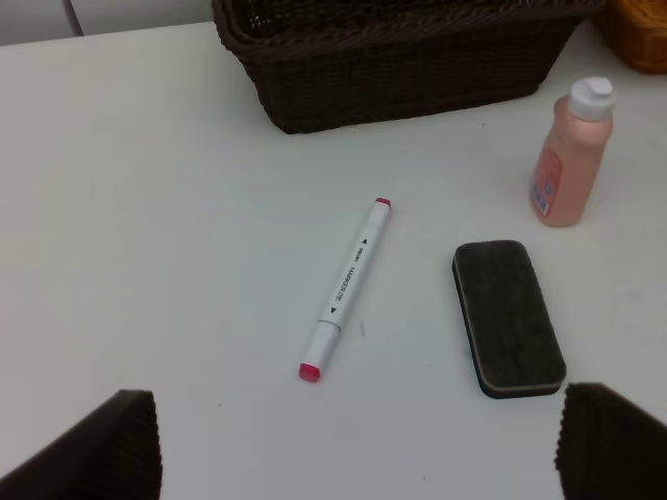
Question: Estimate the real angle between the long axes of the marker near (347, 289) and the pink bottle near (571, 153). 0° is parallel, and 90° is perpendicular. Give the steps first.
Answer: Ends: upper (388, 199); lower (305, 380)
Axis, lower to upper (right, down, forward): x=0.37, y=-0.75, z=0.55
Other ends: upper (592, 76); lower (551, 225)
Other axis, lower to upper: x=-0.08, y=-0.64, z=-0.76
Result: 88 degrees

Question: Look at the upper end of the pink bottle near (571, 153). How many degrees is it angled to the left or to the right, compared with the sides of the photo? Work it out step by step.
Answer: Ends: upper (592, 76); lower (551, 225)
Result: right by 15 degrees

